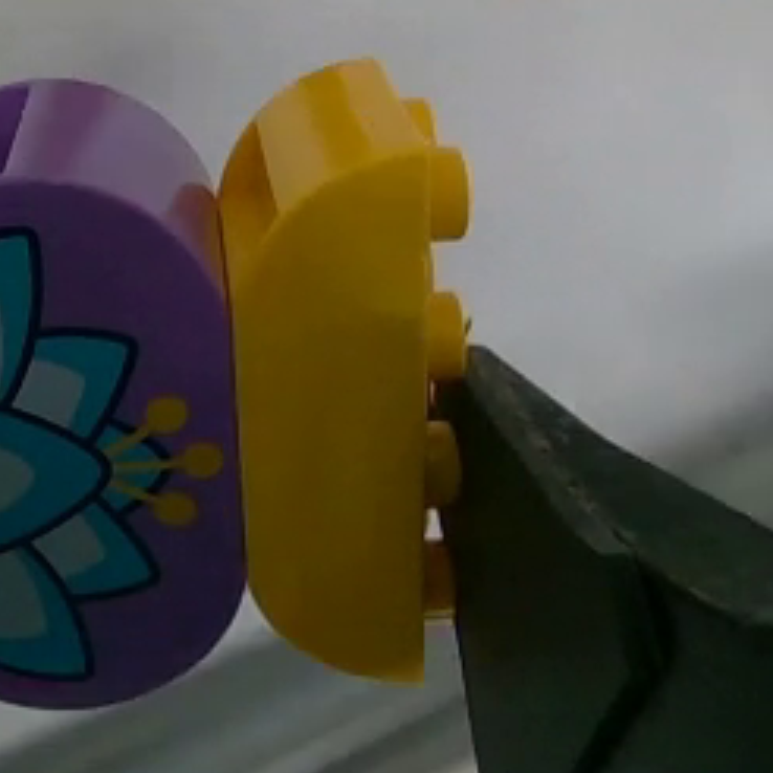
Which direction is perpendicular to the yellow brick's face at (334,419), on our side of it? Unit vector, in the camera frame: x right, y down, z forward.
x=0.15, y=0.44, z=-0.88
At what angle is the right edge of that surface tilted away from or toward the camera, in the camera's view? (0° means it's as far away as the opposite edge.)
Away by 7°.
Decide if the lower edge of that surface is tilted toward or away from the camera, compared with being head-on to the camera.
Away.
